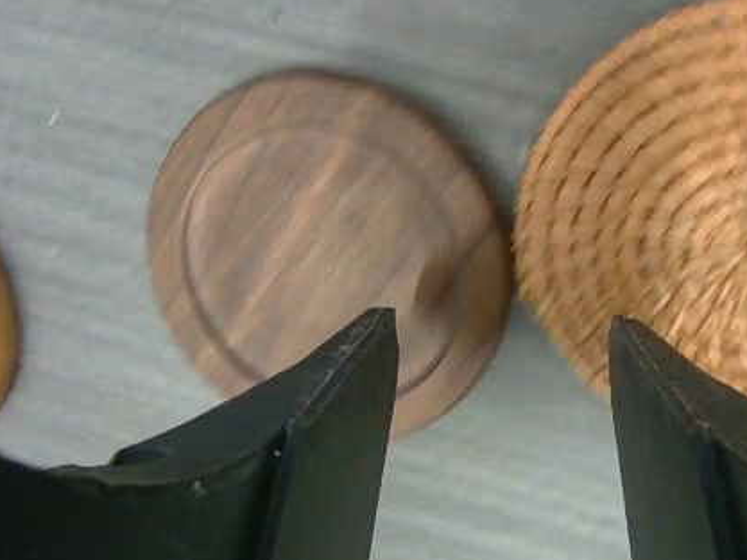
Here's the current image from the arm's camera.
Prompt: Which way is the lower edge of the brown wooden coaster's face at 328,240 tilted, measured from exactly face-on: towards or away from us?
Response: away from us

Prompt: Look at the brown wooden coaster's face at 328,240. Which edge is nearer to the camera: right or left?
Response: the right edge

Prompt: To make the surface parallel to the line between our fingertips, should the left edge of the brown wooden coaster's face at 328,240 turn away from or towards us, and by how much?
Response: turn it towards us by 12 degrees

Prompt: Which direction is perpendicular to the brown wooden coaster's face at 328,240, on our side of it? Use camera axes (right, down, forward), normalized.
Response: [-0.37, 0.35, -0.86]

